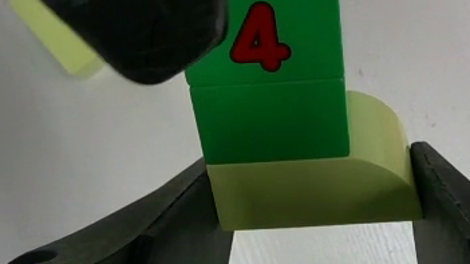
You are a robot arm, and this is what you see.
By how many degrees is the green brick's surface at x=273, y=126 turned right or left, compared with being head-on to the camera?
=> left by 6 degrees
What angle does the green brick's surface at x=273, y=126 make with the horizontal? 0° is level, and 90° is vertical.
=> 34 degrees
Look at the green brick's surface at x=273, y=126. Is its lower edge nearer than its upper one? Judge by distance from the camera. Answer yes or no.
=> no
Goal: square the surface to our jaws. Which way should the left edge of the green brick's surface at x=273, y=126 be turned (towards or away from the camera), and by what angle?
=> turn it away from the camera by 1 degree
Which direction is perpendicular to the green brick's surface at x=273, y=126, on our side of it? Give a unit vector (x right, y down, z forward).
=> (-0.16, 0.52, -0.84)
